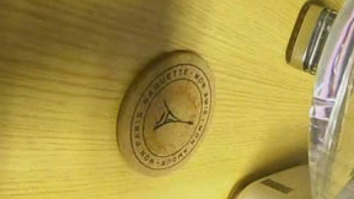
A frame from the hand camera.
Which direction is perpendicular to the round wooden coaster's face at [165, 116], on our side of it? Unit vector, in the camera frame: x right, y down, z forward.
[0.73, 0.28, -0.62]
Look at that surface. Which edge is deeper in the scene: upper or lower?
the lower edge
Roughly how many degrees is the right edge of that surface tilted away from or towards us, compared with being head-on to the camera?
away from us by 48 degrees
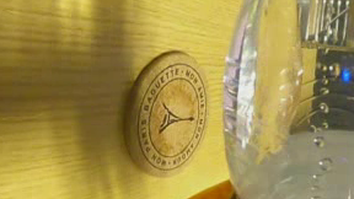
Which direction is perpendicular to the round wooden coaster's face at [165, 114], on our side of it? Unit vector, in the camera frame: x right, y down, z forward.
[0.81, 0.12, -0.57]
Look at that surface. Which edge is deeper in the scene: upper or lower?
the lower edge
